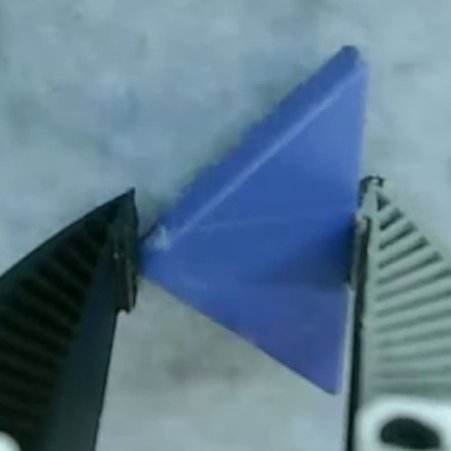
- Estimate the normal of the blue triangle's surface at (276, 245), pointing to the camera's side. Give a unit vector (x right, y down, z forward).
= (0.13, 0.61, -0.78)
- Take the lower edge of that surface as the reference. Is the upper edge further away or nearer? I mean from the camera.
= Nearer
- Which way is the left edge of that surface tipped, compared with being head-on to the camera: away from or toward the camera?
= Toward the camera
